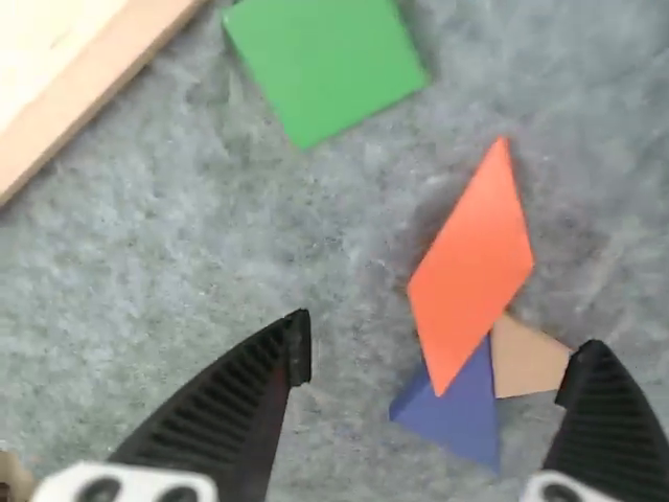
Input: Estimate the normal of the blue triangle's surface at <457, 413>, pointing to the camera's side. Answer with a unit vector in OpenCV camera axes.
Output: [-0.02, 0.43, -0.90]
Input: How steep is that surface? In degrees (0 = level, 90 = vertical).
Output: 2°
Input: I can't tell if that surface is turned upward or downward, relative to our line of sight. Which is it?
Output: down
